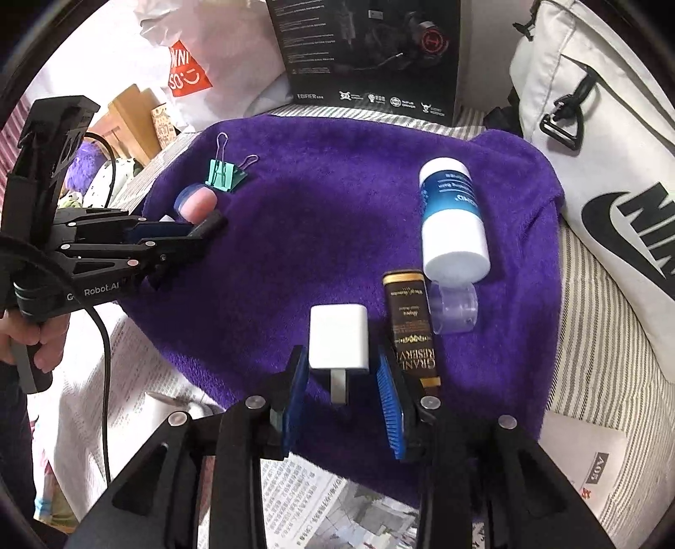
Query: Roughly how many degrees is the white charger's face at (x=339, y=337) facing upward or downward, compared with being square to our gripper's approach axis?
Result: 43 degrees upward
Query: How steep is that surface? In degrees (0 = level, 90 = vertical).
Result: 3 degrees
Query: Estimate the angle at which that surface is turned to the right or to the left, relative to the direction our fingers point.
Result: 11 degrees to the left
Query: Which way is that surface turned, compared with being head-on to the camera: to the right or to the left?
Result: To the left
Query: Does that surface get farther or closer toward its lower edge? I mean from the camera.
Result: Closer
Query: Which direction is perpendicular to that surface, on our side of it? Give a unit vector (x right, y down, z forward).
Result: (-0.16, -0.51, -0.84)
